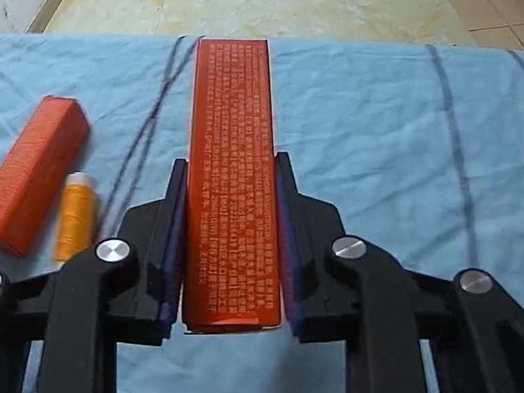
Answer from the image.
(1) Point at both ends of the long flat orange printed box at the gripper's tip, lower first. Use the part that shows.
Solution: x=234, y=334 and x=229, y=38
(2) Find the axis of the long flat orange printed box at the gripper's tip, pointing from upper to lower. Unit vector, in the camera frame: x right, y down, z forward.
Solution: (0.05, 0.93, -0.37)
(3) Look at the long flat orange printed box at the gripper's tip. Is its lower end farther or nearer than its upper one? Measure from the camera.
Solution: Nearer
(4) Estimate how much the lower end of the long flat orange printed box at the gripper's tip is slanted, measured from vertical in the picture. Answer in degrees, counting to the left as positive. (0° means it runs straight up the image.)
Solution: -1
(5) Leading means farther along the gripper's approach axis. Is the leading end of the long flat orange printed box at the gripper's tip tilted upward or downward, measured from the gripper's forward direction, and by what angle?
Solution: Upward by 36°
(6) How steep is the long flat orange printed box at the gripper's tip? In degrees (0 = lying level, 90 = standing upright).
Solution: 9°
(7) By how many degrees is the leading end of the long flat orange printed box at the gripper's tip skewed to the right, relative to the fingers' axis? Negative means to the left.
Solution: -1
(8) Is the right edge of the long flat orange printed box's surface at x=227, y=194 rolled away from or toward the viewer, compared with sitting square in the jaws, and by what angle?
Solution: Away from the viewer by 1°
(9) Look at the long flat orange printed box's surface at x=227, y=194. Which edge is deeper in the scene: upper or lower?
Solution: The upper edge
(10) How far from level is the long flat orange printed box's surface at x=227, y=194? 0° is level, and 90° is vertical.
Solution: 14°
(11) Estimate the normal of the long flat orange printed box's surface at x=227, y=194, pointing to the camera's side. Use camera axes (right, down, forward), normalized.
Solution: (0.10, -0.37, -0.93)
